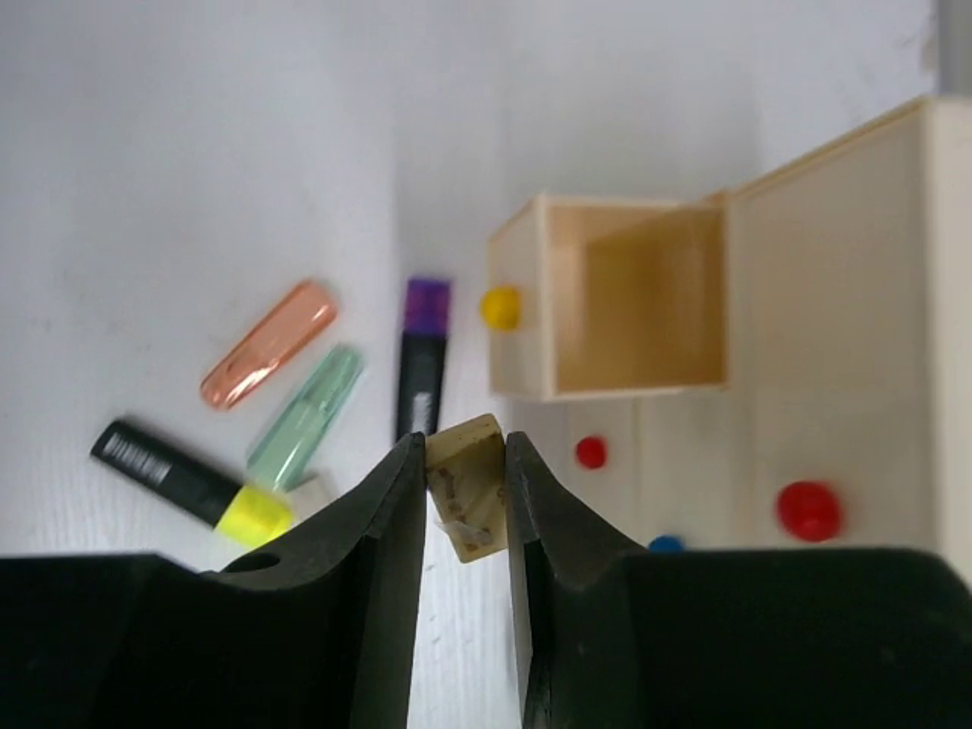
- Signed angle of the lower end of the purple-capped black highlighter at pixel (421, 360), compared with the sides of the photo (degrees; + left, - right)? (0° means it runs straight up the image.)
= 6
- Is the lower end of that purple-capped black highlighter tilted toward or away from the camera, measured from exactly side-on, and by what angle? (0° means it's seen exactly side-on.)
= 0°.
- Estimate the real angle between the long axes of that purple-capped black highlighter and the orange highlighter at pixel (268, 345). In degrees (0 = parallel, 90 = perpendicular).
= 38°.
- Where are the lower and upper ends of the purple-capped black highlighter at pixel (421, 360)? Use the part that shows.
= (413, 441) and (429, 278)
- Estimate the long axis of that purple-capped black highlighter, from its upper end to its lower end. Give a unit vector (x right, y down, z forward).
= [-0.10, 1.00, -0.01]
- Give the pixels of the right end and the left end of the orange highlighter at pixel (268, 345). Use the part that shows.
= (325, 288) and (209, 404)
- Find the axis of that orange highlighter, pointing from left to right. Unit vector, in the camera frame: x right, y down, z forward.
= [0.67, -0.72, 0.16]
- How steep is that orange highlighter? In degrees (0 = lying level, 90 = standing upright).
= 2°.
